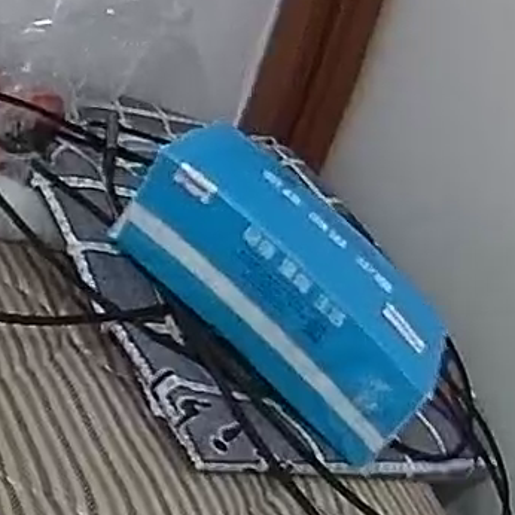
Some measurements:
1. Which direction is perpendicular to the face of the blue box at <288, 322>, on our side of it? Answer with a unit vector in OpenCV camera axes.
[-0.28, 0.27, -0.92]
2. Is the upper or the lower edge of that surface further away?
the lower edge
